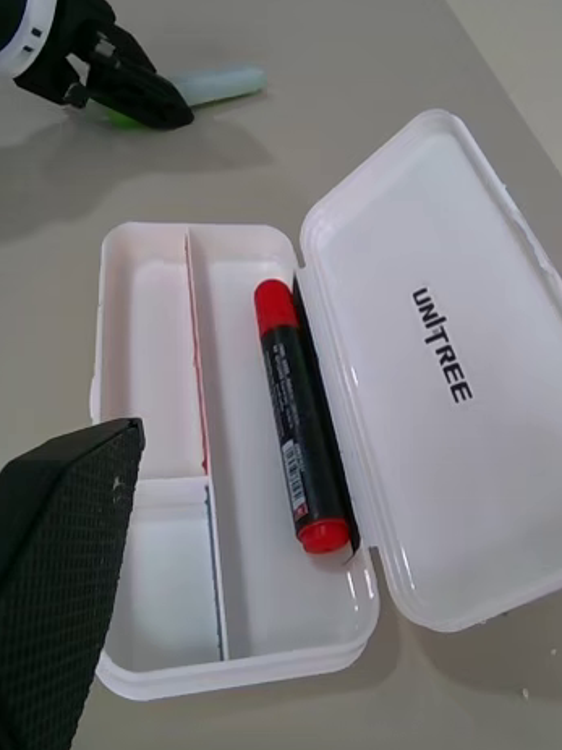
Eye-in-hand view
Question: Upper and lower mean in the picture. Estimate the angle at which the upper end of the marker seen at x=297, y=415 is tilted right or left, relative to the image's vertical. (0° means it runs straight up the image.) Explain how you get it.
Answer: Ends: upper x=269, y=280; lower x=326, y=553
Result: Left by 12 deg.

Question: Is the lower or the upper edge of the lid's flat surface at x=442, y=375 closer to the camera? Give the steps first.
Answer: Normal (right, down, forward): [-0.72, -0.32, -0.62]
Result: The lower edge.

